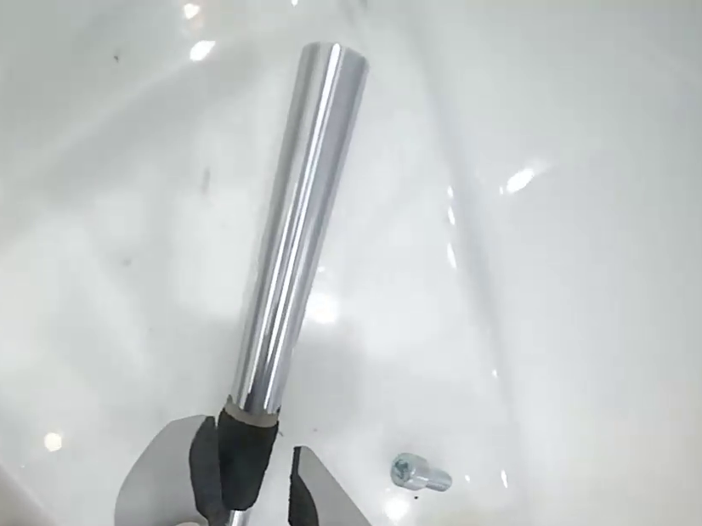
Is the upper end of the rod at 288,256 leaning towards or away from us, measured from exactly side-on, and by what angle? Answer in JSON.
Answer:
{"direction": "away", "degrees": 5}
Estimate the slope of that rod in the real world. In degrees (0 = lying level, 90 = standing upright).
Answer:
7 degrees.
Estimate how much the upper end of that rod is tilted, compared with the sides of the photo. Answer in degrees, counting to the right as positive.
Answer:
13
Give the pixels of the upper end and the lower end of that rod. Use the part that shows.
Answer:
336,43 and 252,415
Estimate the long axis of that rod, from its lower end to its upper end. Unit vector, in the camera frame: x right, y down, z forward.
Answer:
[0.25, -0.97, 0.09]
